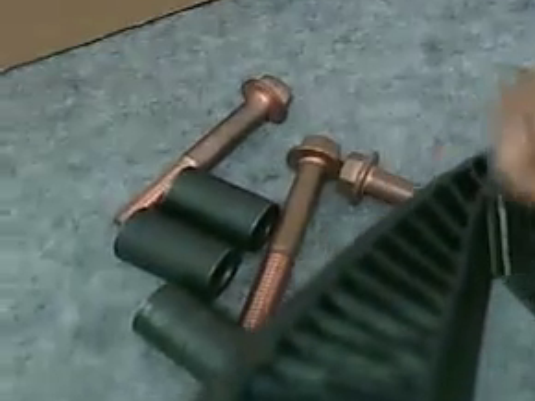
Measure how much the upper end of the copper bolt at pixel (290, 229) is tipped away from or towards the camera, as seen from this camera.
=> away by 29 degrees
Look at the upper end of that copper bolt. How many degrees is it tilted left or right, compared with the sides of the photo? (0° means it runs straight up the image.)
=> right by 20 degrees
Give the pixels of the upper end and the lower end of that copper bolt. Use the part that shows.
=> (324, 137) and (254, 329)
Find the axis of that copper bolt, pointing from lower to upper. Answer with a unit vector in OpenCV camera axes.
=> x=0.28, y=-0.82, z=0.49
